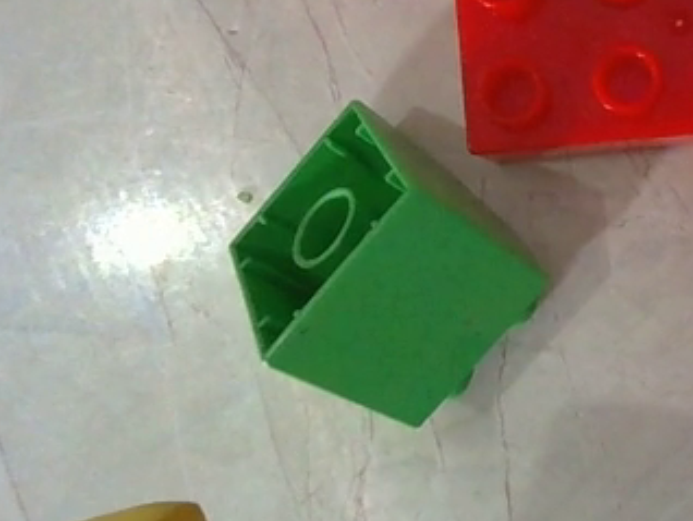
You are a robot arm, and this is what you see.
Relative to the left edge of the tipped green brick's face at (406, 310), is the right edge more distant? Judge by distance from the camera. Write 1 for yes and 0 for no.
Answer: 1
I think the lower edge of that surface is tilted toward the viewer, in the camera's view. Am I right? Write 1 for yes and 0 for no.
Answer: 0
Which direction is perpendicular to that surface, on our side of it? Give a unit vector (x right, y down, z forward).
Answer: x=0.24, y=0.49, z=-0.84
